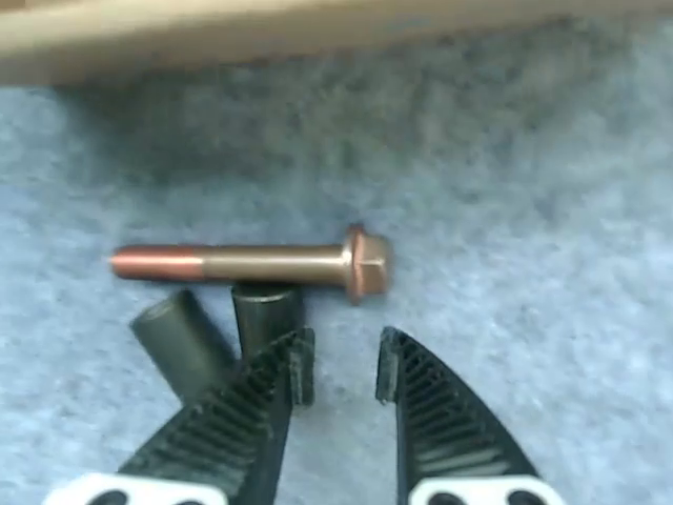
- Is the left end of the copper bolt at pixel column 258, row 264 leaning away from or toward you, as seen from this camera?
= away from me
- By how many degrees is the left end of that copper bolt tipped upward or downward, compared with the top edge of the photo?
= 0°
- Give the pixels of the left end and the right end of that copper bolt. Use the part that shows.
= column 110, row 263 and column 389, row 265
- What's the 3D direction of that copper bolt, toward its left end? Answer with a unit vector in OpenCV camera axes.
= x=-0.97, y=0.00, z=0.25
